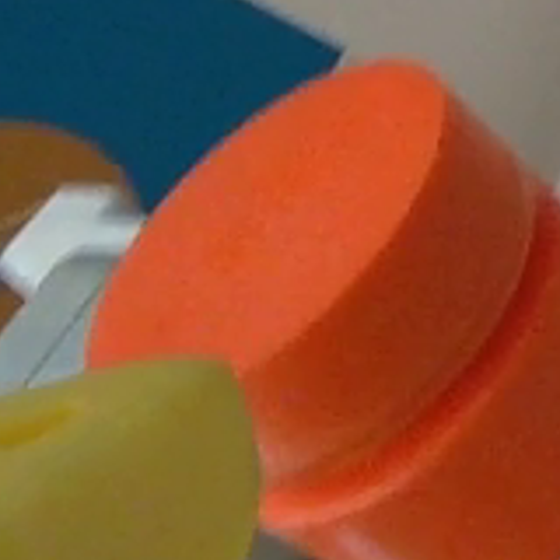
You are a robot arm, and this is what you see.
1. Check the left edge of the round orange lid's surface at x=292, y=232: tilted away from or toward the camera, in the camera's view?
Away
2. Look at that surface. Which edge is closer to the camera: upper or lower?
The lower edge
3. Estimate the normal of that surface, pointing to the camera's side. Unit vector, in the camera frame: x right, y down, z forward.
[-0.64, -0.56, -0.52]
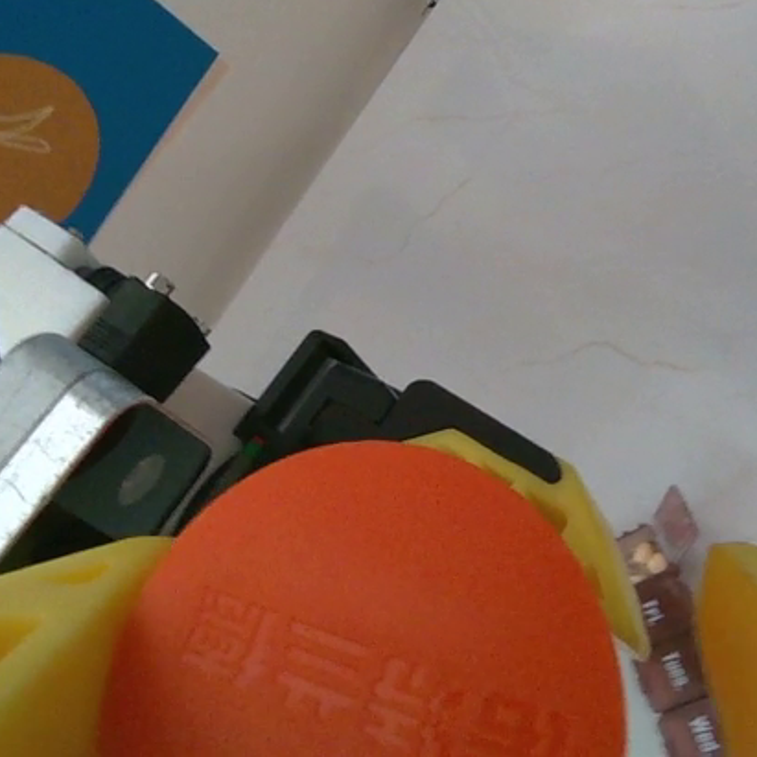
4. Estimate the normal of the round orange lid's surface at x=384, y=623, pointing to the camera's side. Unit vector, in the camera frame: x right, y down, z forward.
[-0.16, -0.42, -0.89]
